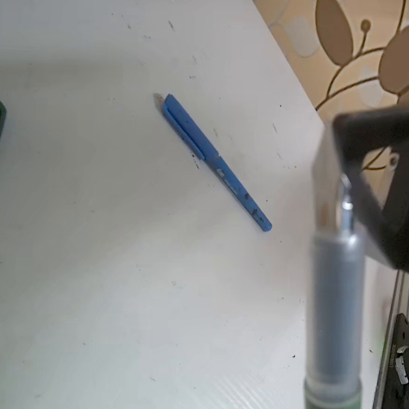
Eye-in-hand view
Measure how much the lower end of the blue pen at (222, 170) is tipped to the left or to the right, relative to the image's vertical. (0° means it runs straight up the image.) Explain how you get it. Ends: lower (270, 229); upper (163, 99)
Result: 40° to the right
